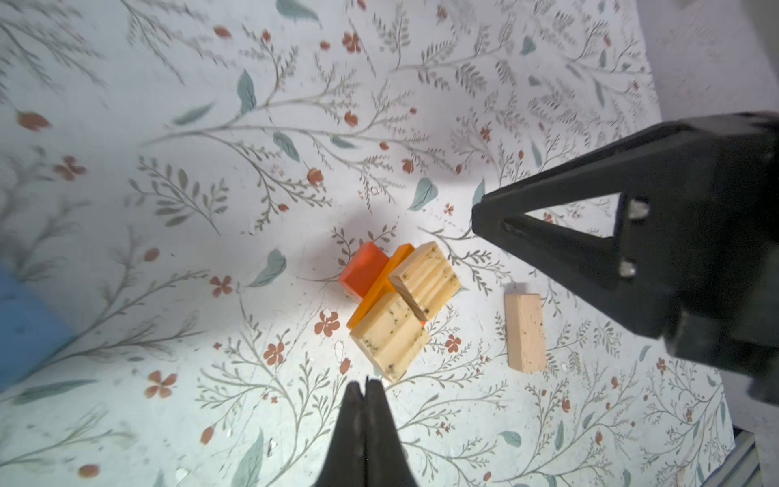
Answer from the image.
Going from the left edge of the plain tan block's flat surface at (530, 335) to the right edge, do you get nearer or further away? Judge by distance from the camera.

Further away.

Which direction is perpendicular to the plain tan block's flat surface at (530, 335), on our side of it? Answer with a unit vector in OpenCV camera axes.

(0.43, -0.12, -0.89)

